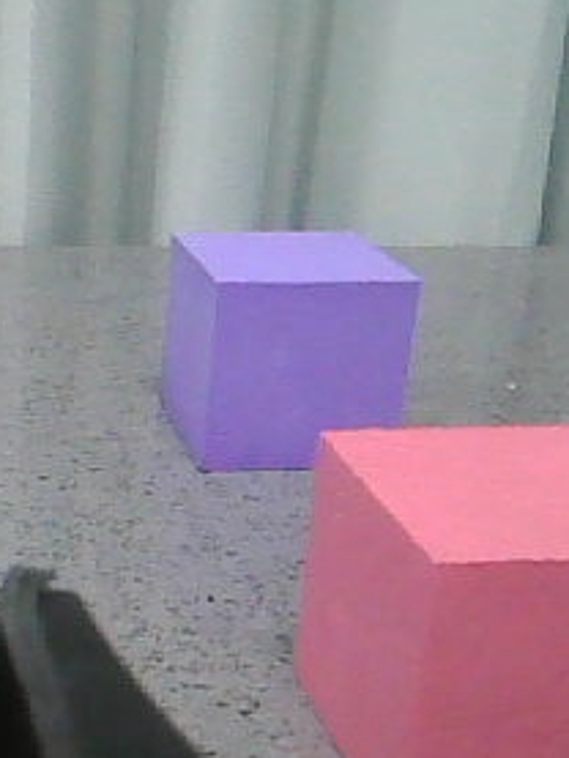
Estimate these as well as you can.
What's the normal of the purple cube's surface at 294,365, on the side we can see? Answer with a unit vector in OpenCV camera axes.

(0.26, 0.35, -0.90)

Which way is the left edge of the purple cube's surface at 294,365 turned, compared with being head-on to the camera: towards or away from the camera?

towards

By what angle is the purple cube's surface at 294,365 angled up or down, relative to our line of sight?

21 degrees down

